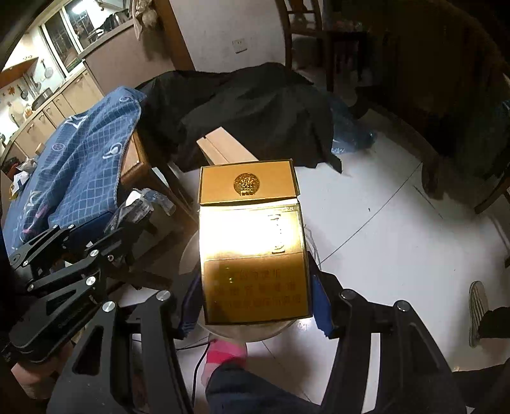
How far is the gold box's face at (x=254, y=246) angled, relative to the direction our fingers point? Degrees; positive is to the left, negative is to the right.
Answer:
1
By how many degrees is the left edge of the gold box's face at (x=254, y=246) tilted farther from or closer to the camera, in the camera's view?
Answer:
1° farther from the camera
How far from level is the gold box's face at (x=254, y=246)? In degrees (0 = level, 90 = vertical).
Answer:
16°
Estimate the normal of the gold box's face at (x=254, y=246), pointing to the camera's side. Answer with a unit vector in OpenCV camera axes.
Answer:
(-0.02, -0.28, -0.96)
